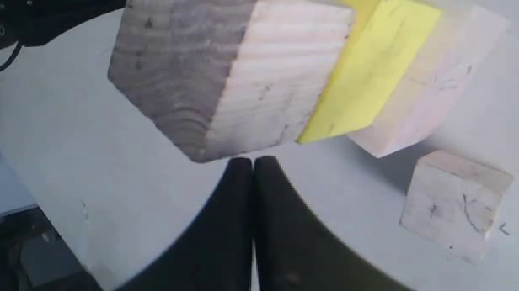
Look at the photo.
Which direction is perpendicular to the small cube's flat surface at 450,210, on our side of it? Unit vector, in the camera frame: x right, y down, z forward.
[-0.66, 0.17, -0.73]

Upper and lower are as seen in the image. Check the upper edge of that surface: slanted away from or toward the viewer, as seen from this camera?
Toward the viewer

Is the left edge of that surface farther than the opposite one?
Yes

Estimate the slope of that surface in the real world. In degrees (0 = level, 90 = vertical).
2 degrees

